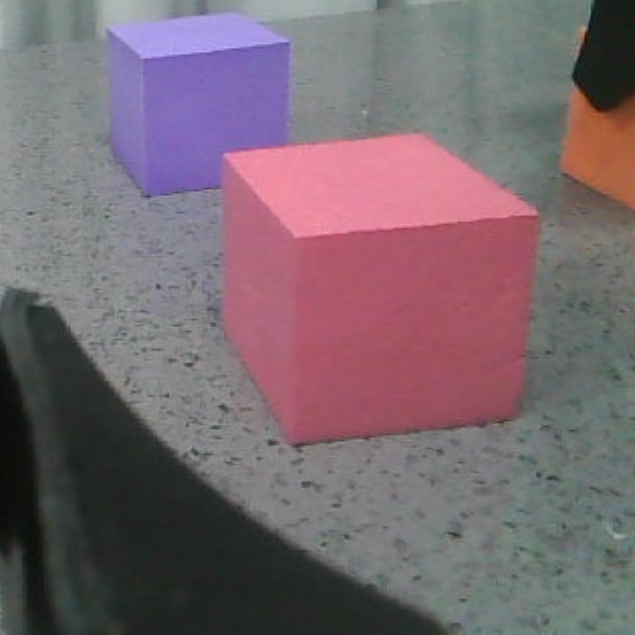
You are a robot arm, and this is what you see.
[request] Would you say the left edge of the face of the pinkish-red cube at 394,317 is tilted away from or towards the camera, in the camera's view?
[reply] Towards the camera
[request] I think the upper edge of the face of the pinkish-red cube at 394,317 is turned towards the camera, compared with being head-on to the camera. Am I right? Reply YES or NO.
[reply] YES
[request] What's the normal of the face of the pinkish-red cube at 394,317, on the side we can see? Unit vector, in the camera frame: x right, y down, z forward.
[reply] (0.31, 0.48, -0.82)
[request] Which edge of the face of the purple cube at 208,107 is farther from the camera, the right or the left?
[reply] The right edge
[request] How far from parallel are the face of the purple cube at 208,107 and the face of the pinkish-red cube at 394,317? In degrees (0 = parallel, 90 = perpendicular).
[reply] 5 degrees
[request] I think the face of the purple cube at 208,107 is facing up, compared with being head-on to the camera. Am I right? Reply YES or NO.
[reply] NO
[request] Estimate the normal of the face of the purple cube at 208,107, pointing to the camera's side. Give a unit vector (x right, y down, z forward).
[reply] (0.39, 0.48, -0.78)
